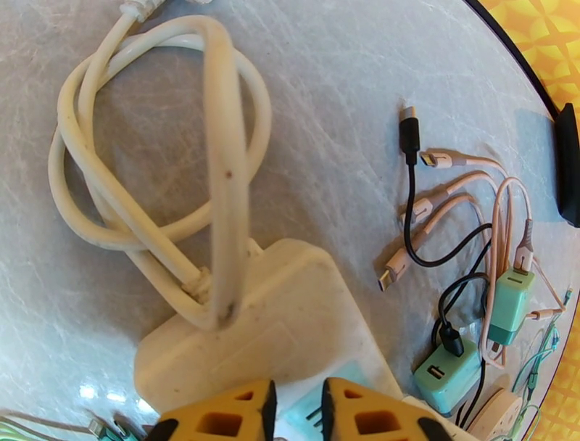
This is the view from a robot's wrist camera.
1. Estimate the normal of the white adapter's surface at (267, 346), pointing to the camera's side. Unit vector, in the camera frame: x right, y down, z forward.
[0.37, 0.10, -0.92]
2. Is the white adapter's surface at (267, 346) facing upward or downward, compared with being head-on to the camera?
down
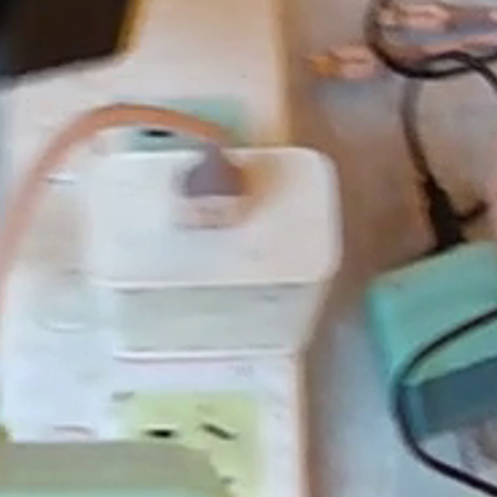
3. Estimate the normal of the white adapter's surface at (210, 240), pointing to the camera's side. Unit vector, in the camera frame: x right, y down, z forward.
[0.05, -0.34, -0.94]
